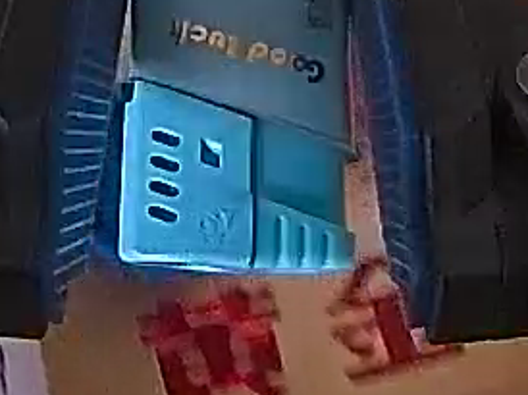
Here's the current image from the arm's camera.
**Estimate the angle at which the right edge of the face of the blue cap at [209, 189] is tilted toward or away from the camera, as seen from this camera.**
3° toward the camera.

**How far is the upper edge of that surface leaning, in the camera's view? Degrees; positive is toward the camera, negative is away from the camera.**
-5

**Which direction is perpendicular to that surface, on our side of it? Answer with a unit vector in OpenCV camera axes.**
(-0.01, -0.08, -1.00)

